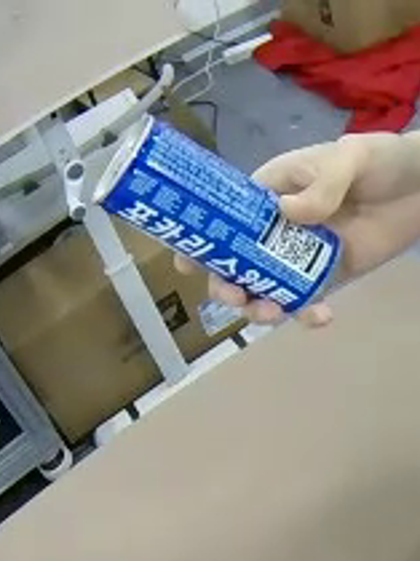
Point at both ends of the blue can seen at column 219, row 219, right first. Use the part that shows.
column 322, row 287 and column 116, row 152

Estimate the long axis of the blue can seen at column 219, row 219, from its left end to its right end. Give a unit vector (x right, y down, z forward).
[0.79, 0.50, 0.35]

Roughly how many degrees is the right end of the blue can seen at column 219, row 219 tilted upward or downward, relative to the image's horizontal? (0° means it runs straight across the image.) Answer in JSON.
{"direction": "down", "degrees": 33}

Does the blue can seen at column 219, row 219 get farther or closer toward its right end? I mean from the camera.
farther

